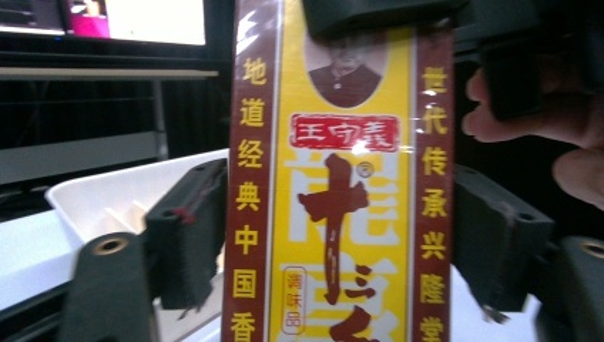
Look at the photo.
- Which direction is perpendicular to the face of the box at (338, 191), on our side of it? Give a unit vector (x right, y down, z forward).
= (-0.02, -0.06, -1.00)
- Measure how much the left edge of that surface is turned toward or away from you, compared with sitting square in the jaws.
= away from me by 1°
